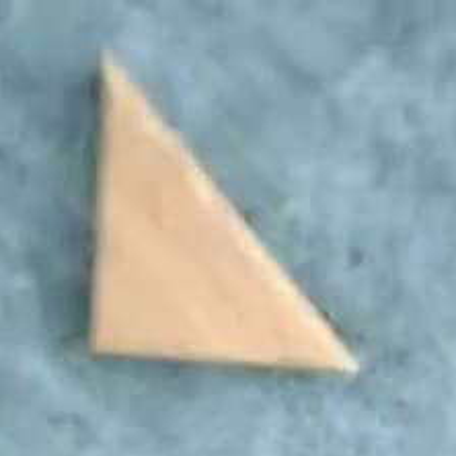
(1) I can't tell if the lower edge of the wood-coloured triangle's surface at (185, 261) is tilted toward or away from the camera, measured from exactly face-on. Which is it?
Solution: away from the camera
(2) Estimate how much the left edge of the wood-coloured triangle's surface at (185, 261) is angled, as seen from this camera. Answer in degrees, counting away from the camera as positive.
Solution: 0
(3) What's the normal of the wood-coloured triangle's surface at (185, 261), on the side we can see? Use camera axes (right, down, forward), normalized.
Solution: x=0.05, y=0.23, z=-0.97
